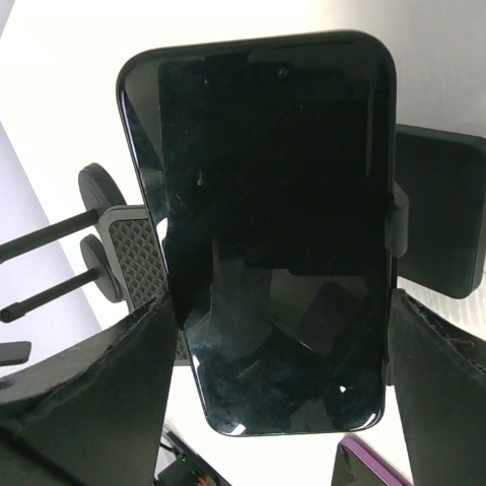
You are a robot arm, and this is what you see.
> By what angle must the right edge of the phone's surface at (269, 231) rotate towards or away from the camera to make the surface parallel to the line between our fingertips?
turn it away from the camera by 2 degrees
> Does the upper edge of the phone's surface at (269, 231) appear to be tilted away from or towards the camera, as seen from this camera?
towards the camera
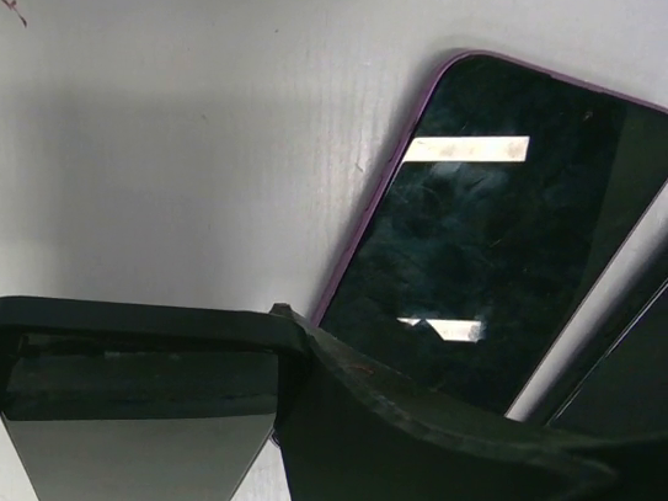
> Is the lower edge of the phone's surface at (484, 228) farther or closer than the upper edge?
farther
